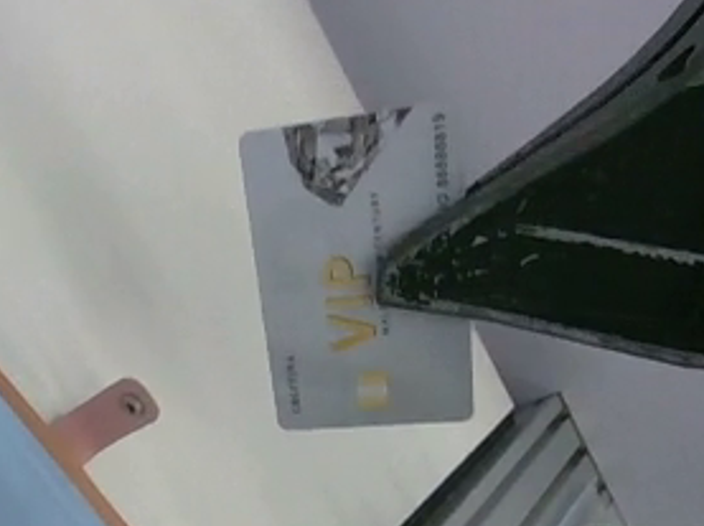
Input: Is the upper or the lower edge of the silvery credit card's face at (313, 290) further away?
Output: The lower edge.
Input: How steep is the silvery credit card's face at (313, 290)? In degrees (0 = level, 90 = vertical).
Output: 75 degrees.
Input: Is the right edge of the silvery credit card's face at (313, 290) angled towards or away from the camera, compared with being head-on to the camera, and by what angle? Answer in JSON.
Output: {"direction": "towards", "degrees": 8}
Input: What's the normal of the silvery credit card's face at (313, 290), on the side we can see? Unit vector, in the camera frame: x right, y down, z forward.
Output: (-0.09, 0.32, -0.94)
